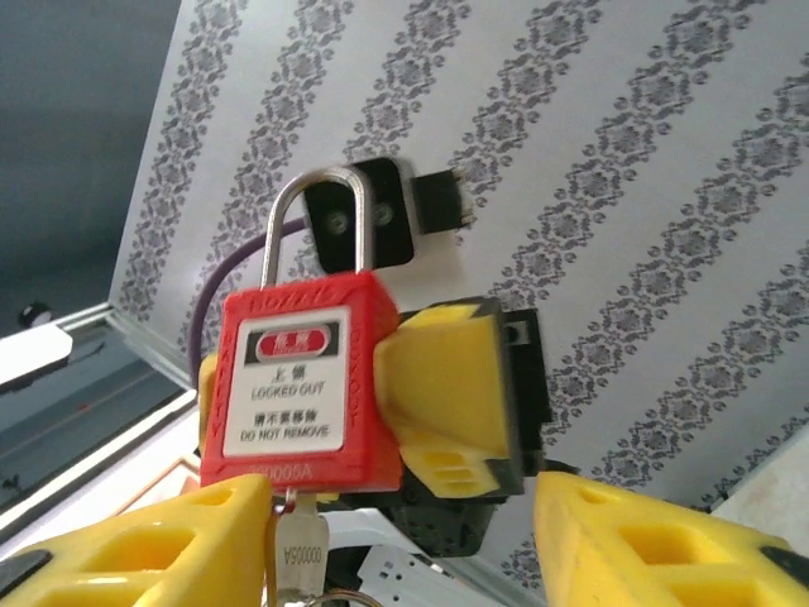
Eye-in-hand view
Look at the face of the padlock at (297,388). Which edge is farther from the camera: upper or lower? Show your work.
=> Normal (right, down, forward): (-0.29, -0.35, -0.89)
Result: Upper
